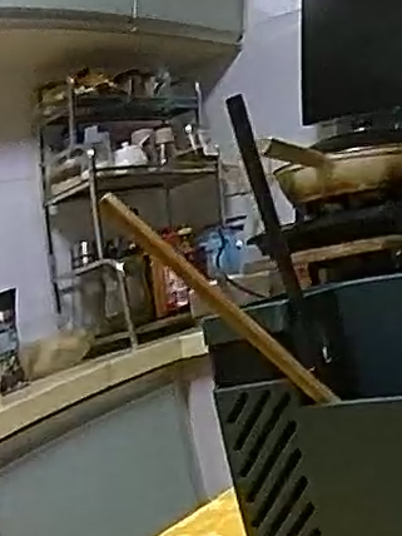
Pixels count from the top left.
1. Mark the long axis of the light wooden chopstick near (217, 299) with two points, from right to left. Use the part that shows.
(332, 405) and (104, 197)
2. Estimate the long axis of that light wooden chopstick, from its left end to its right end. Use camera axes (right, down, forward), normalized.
x=0.73, y=0.67, z=-0.15
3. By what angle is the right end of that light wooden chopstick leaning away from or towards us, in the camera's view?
towards by 6°
